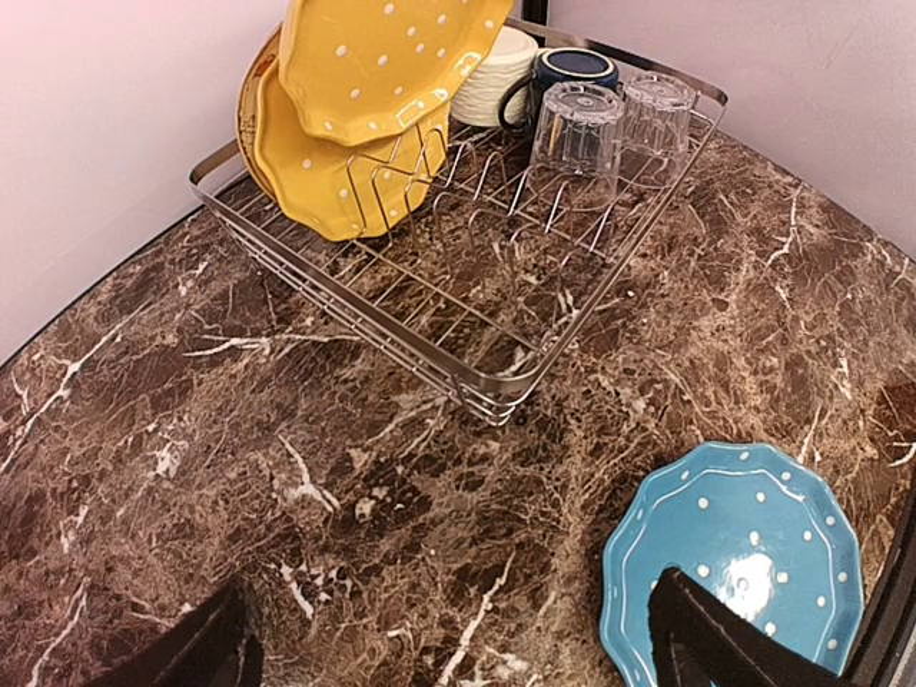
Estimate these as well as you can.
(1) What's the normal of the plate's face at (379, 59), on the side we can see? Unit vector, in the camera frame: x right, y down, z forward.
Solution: x=0.69, y=0.71, z=-0.16
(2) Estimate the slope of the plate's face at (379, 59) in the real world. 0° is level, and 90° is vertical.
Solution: 74°
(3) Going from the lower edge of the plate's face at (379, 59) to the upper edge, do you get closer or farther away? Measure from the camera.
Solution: closer
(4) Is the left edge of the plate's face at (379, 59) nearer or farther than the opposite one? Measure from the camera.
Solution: nearer
